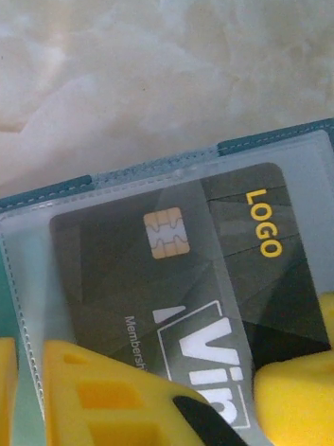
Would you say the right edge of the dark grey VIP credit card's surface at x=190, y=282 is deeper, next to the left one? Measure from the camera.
yes
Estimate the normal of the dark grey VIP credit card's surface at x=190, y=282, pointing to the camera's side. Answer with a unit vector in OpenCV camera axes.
[0.32, -0.01, -0.95]
